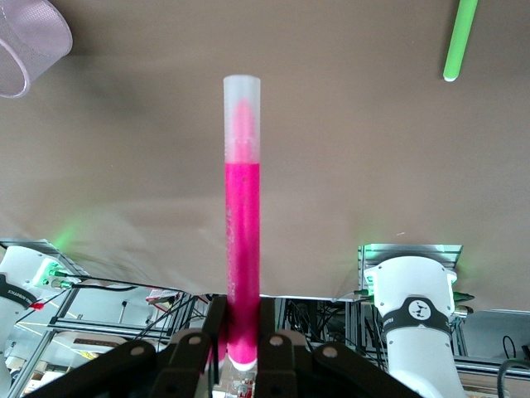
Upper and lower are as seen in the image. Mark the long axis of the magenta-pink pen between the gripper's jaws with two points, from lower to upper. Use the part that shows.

[243, 371] and [242, 75]

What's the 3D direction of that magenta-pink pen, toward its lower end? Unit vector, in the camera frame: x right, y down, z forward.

x=-0.01, y=0.99, z=0.14

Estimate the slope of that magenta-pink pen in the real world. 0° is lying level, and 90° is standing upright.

41 degrees

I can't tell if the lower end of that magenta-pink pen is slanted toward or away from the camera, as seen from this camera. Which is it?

Away

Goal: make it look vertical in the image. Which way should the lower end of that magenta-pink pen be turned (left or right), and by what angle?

0 degrees

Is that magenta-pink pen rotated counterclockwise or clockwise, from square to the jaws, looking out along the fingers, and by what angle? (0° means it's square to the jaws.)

1 degree clockwise

